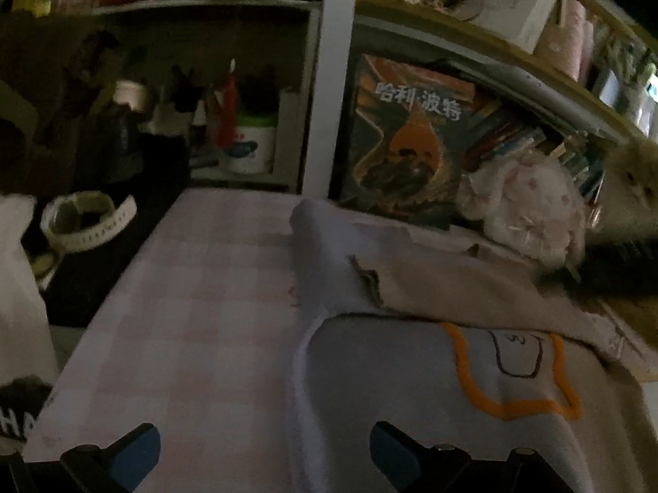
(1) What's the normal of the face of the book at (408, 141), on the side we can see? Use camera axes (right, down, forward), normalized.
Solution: x=-0.03, y=0.23, z=-0.97
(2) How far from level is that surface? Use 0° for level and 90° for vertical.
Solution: 76 deg.
